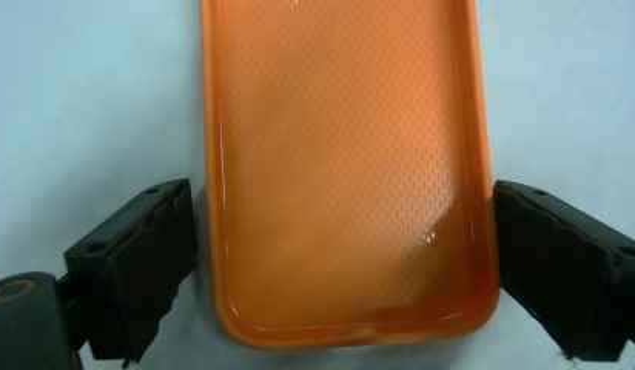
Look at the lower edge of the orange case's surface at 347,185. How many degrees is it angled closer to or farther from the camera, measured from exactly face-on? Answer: Closer to the camera by 4 degrees
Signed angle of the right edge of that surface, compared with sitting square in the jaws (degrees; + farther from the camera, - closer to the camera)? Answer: 0
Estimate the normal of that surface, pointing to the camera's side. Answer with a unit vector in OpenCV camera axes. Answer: (0.02, -0.08, -1.00)
